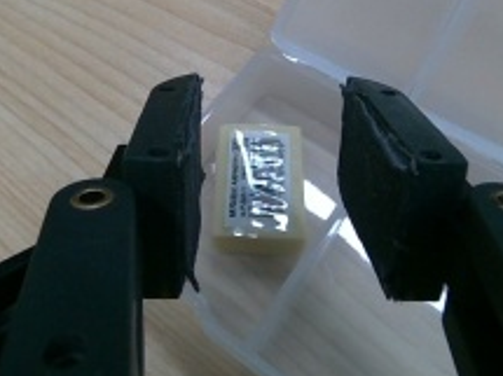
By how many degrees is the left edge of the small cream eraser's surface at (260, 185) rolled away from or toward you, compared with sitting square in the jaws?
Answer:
3 degrees away
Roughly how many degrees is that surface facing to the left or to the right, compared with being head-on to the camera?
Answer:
1 degree right
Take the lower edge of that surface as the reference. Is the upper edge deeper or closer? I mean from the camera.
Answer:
Deeper
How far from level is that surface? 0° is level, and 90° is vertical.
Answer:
0 degrees
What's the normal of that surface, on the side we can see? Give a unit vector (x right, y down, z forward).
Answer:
[0.00, -0.44, -0.90]
